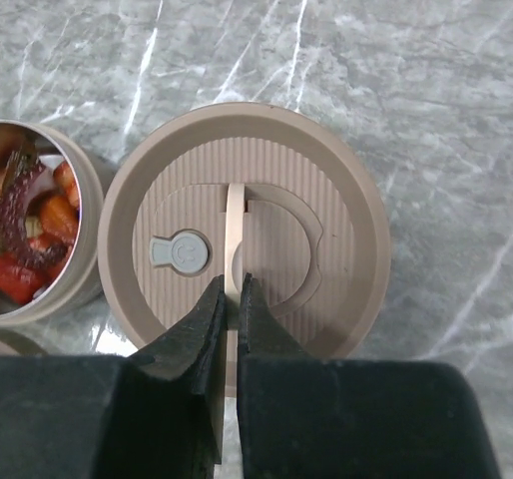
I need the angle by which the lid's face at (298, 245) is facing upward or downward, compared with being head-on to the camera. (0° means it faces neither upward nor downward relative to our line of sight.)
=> down by 6°
